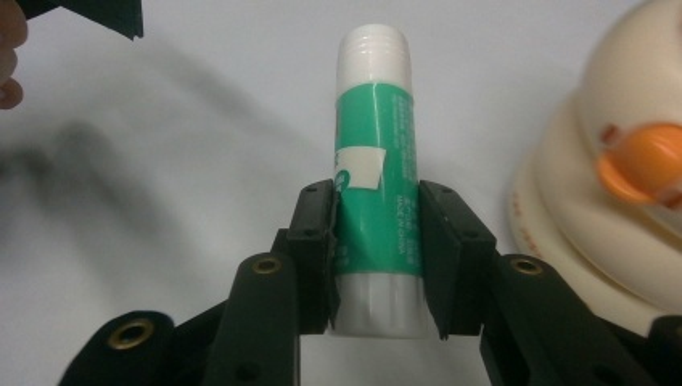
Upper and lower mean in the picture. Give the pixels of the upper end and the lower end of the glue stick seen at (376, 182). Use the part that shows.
(371, 24) and (381, 336)

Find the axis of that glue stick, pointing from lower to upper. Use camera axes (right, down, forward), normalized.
x=0.01, y=-0.93, z=0.38

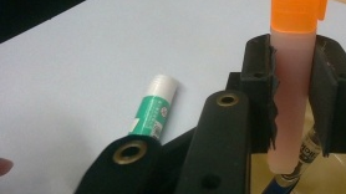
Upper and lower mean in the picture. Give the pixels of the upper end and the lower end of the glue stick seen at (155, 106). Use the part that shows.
(167, 76) and (143, 137)

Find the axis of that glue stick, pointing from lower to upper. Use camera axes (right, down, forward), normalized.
x=0.26, y=-0.82, z=0.50

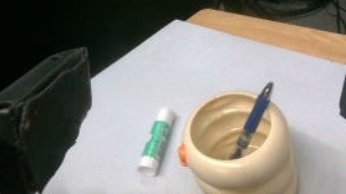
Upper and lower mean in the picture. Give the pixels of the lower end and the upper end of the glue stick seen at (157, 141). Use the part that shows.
(145, 175) and (168, 109)

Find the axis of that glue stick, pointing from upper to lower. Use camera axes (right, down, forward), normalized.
x=-0.25, y=0.72, z=-0.65

